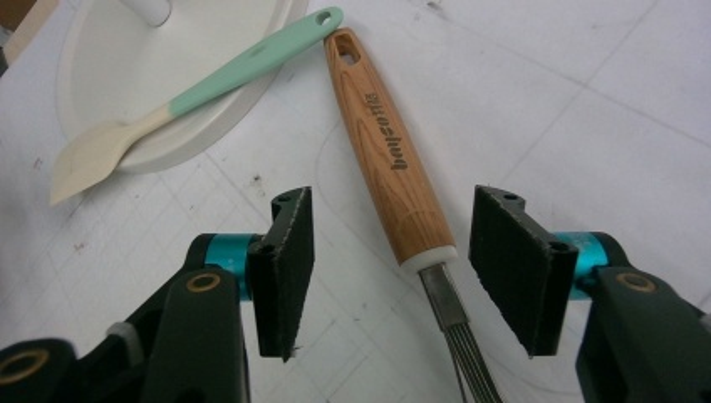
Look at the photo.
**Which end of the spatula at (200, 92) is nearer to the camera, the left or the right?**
The right end.

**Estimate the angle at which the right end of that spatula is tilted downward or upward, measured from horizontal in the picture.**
Upward by 30 degrees.

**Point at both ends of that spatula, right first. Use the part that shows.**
(341, 11) and (34, 188)

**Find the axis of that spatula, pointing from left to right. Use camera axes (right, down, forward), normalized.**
(0.89, -0.33, -0.32)

